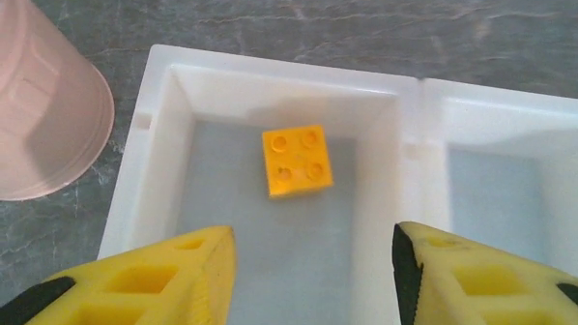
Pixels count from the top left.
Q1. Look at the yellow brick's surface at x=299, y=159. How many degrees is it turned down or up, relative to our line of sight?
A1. Up by 11 degrees.

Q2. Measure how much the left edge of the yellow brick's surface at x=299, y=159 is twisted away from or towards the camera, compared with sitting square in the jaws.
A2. Towards the camera by 8 degrees.

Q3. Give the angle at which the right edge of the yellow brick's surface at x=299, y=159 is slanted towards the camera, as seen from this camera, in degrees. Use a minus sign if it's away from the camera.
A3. -5

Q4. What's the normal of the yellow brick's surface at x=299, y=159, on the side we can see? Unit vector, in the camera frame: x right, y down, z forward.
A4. (0.07, -0.19, -0.98)

